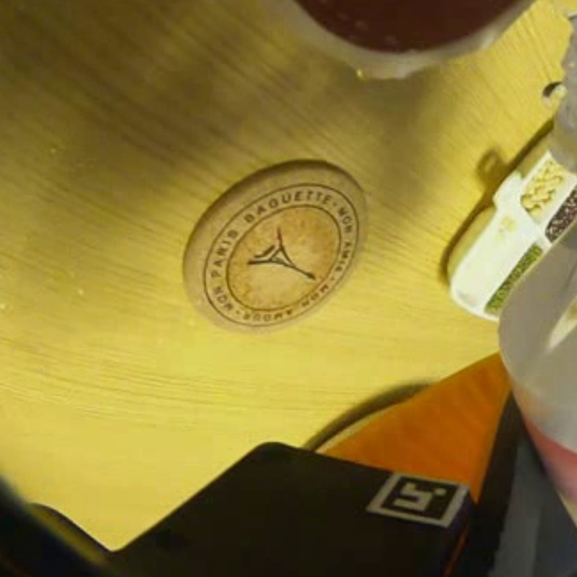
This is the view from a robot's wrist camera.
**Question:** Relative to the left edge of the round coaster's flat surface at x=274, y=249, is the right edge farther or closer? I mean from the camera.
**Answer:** Farther.

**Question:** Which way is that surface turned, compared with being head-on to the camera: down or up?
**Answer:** Down.

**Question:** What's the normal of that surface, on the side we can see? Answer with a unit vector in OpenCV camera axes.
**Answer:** x=0.60, y=0.52, z=-0.61

